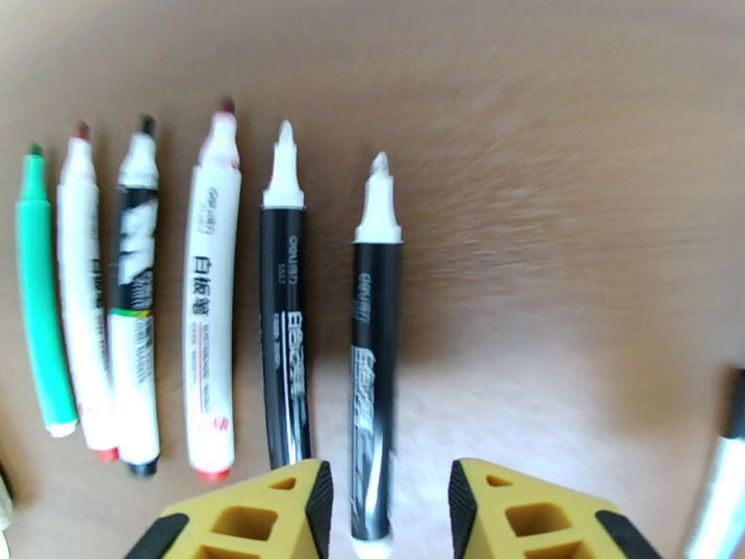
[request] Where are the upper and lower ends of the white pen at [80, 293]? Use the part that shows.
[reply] [83, 123] and [110, 460]
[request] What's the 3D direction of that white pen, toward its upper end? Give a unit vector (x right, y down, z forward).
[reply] x=-0.08, y=-1.00, z=-0.03
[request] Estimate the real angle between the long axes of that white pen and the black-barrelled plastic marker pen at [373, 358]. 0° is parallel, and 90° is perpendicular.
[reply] 7 degrees.
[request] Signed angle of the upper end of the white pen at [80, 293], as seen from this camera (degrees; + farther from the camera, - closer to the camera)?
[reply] -1
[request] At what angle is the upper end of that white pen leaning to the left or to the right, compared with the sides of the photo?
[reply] To the left by 5 degrees.
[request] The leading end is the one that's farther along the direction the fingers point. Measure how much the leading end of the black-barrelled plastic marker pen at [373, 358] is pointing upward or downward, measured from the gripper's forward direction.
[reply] Upward by 63 degrees.
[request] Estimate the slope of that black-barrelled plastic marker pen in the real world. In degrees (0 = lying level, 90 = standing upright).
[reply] 1 degree.
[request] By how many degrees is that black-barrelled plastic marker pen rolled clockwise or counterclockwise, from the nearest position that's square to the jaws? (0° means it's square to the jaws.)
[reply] Clockwise by 2 degrees.
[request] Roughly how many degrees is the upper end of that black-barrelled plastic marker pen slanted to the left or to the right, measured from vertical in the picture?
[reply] To the right by 2 degrees.
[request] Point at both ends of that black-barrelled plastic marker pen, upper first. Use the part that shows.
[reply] [382, 152] and [368, 558]
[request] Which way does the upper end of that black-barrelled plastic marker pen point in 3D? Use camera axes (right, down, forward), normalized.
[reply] x=0.04, y=-1.00, z=-0.05
